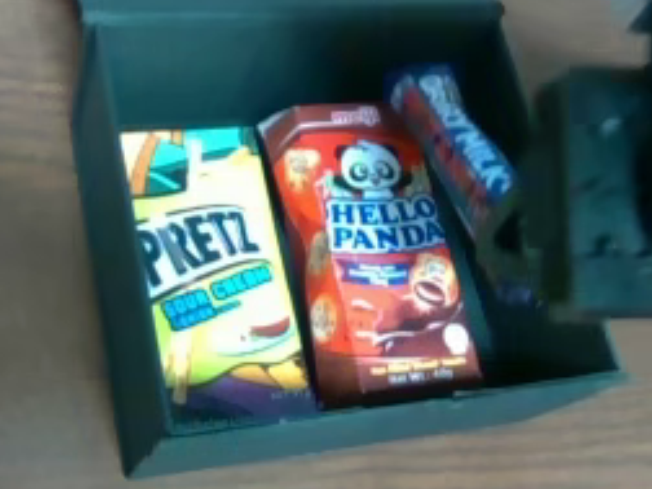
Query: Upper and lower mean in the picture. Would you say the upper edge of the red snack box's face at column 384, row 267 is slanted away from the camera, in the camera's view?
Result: Yes.
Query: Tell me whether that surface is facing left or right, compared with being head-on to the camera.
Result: Right.
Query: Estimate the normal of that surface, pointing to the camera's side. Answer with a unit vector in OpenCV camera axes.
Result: (0.37, -0.40, -0.84)
